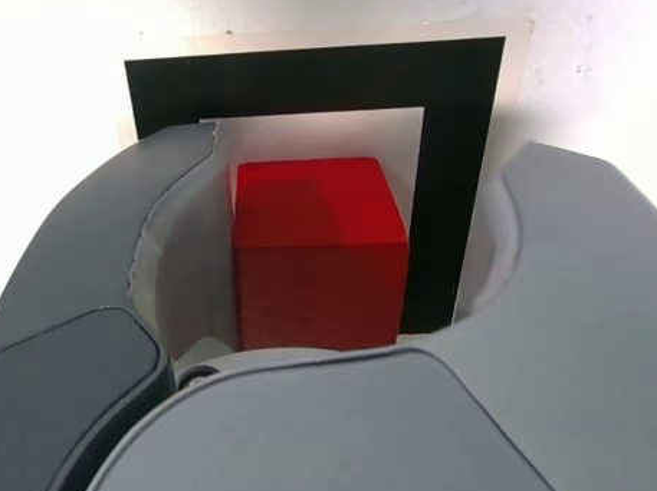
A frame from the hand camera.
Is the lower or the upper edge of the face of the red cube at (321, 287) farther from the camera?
the lower edge
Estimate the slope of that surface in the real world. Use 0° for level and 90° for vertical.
5 degrees
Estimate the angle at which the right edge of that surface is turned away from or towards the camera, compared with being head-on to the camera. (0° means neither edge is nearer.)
8 degrees away from the camera
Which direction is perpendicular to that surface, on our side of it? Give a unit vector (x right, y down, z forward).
[0.12, 0.55, -0.83]
